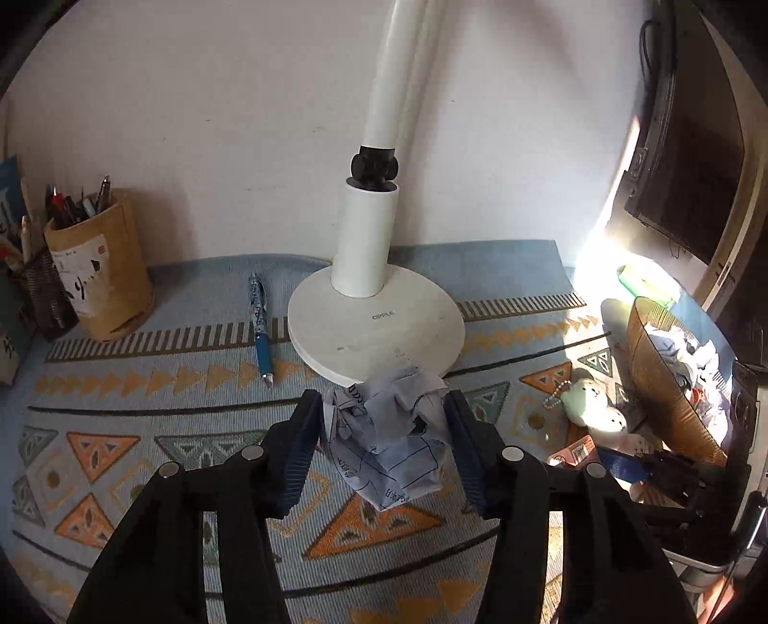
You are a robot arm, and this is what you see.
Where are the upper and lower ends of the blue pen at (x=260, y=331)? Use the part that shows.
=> (x=256, y=273) and (x=268, y=388)
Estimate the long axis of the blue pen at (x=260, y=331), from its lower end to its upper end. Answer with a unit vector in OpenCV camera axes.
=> (-0.36, -0.68, 0.64)
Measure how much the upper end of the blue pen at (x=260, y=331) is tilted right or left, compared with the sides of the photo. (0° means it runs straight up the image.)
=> 6 deg left
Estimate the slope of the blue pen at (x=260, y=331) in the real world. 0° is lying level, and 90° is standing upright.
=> 2 deg
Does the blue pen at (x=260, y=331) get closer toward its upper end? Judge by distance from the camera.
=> no
